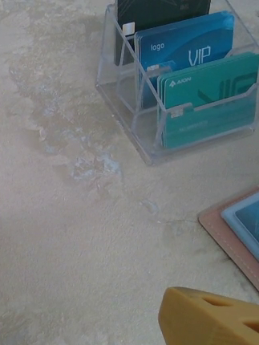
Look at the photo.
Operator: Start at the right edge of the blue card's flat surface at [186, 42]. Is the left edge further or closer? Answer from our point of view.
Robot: Closer.
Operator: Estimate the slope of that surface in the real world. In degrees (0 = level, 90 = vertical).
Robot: 44°.
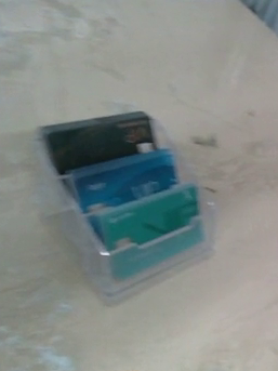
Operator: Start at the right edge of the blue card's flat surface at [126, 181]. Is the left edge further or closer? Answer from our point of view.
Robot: Closer.
